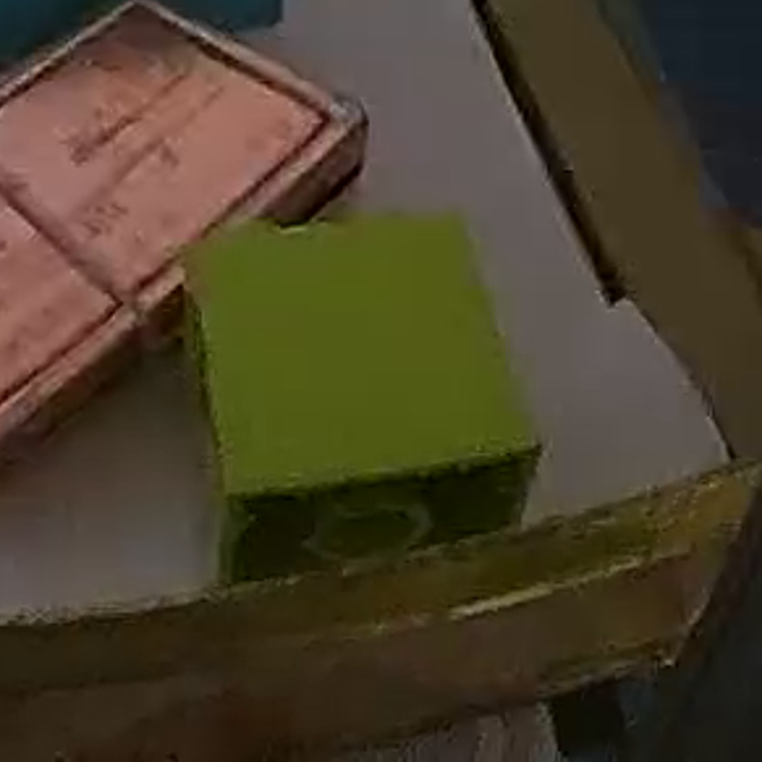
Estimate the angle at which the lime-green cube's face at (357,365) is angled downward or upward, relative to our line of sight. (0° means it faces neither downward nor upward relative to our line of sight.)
Upward by 35 degrees.
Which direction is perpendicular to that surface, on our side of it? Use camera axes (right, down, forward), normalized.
x=0.09, y=-0.56, z=-0.82
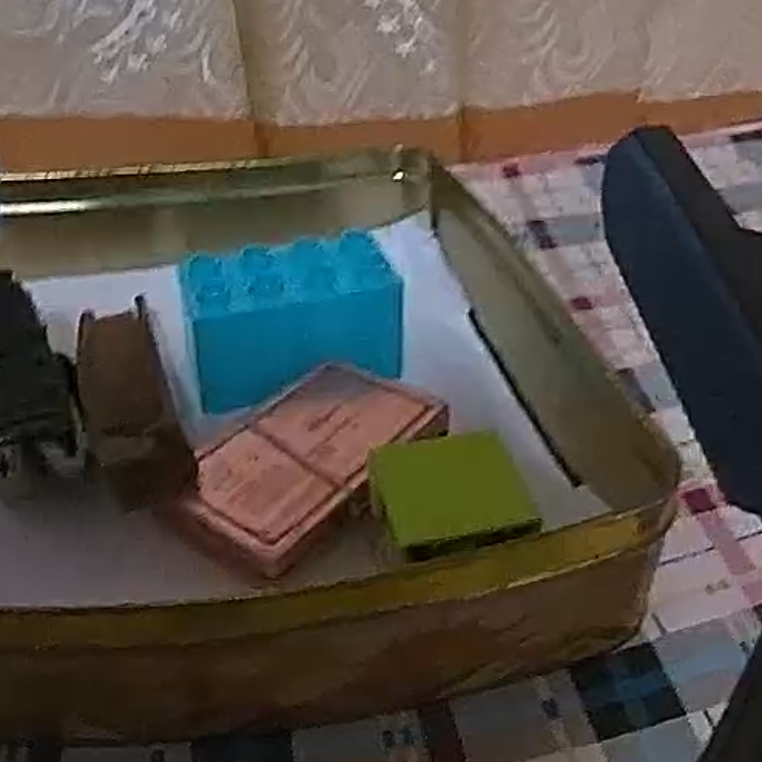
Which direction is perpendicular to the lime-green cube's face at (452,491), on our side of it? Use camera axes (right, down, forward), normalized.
x=-0.03, y=-0.82, z=-0.56
